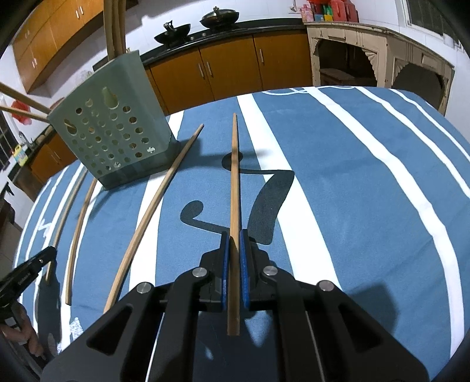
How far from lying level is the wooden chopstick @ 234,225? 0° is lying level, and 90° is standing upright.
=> 1°
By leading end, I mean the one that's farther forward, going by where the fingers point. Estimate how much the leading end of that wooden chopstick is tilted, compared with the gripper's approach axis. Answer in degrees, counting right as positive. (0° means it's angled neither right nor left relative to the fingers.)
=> 0
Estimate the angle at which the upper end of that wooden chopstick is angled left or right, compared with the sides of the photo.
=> 0°
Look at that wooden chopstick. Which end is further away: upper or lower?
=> The upper end
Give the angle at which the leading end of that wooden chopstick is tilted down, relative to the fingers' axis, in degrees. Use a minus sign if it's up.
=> -34
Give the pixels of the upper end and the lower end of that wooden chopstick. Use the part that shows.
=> 235,113 and 233,335
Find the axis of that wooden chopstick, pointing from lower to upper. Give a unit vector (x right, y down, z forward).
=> x=0.01, y=-0.75, z=0.66
